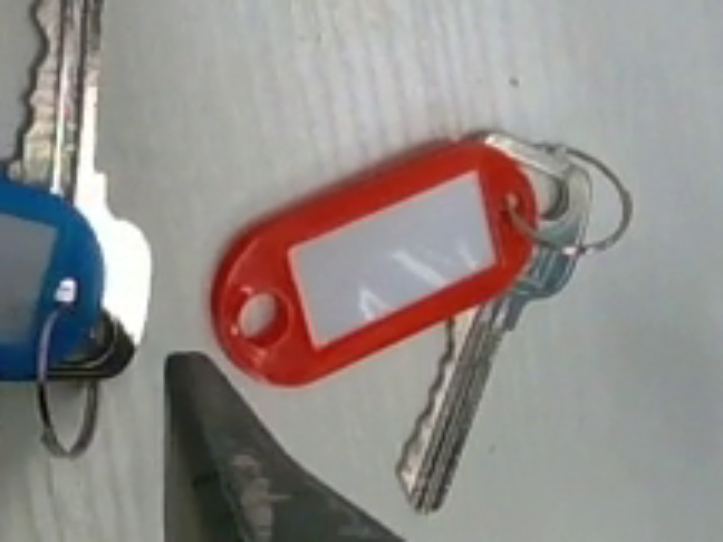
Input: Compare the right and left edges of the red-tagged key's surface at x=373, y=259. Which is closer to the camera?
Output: the left edge
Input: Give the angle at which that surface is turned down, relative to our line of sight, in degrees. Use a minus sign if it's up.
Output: 13
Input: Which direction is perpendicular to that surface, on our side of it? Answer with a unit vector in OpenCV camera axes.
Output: x=0.55, y=0.20, z=-0.81
